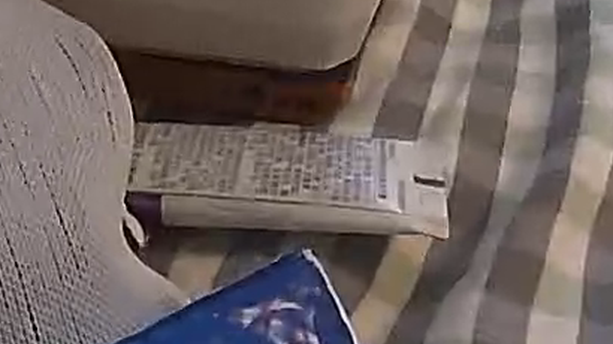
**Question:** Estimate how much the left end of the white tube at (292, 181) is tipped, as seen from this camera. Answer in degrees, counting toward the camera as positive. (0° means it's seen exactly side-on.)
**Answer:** 1

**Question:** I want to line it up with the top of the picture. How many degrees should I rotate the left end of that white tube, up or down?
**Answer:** turn it down by 5°

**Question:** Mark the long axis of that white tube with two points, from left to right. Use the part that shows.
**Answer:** (132, 170) and (451, 195)

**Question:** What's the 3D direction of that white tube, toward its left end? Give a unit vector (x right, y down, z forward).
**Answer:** (-1.00, -0.07, -0.04)

